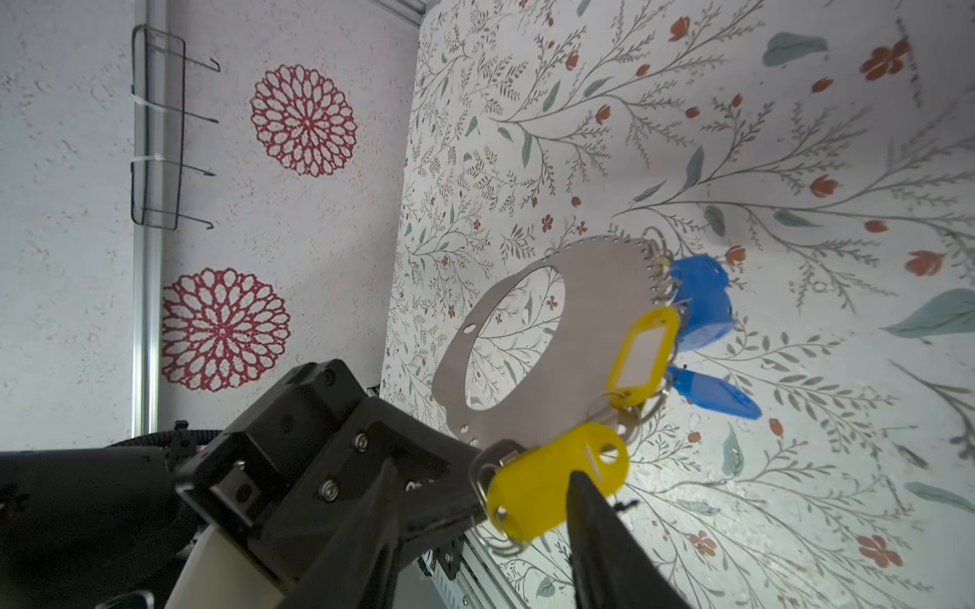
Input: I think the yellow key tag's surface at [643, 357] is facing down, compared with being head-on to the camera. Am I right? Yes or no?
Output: no
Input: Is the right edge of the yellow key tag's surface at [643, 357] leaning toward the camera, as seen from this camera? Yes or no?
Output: yes
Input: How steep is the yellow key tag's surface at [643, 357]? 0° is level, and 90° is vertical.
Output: 44 degrees
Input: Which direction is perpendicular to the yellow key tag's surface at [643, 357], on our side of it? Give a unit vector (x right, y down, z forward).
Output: x=-0.64, y=-0.69, z=-0.32
